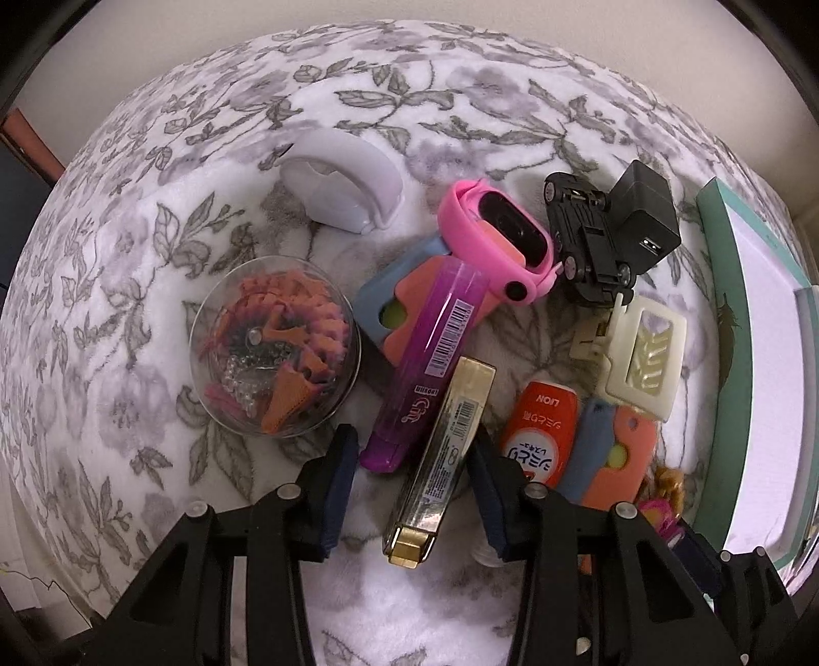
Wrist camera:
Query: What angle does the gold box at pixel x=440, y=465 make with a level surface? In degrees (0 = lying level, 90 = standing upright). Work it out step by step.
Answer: Ends: upper x=477, y=360; lower x=398, y=566
Axis, lower to upper (right, down, forward): x=0.35, y=-0.89, z=0.27
Up: x=-0.02, y=-0.27, z=-0.96
Result: 2 degrees
